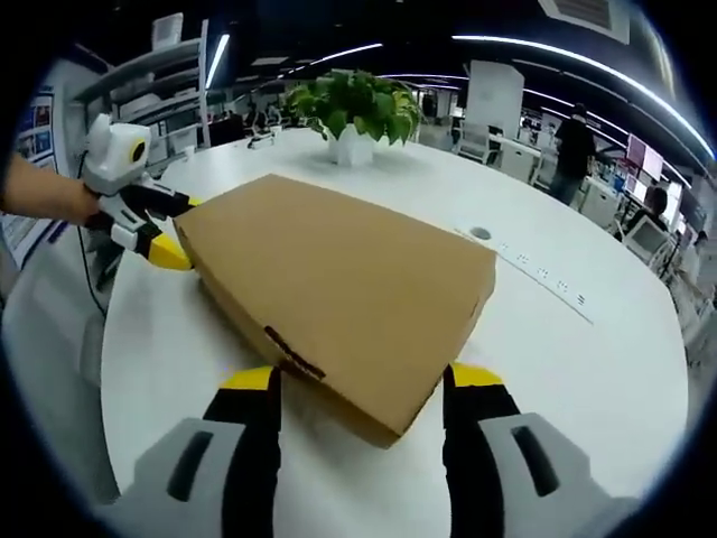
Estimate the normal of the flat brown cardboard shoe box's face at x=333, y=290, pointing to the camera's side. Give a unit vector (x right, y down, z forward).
[0.01, -0.77, -0.64]
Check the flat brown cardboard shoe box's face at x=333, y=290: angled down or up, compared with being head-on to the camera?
Up.
